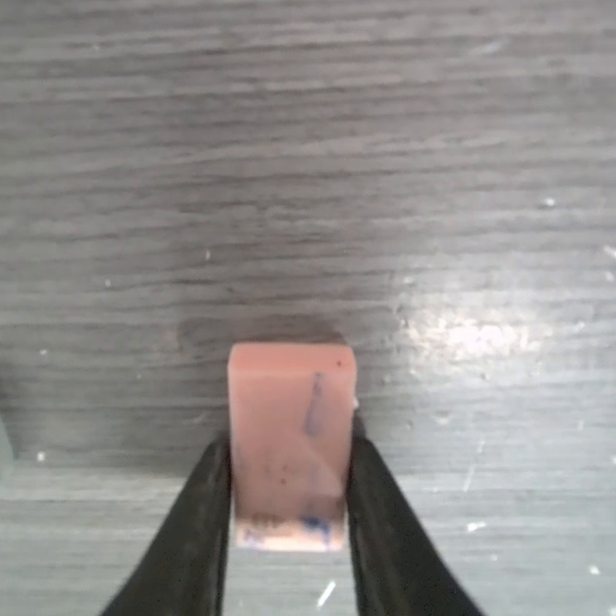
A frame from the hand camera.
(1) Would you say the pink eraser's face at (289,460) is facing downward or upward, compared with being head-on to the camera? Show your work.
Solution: Normal (right, down, forward): x=0.05, y=0.41, z=-0.91
Result: down
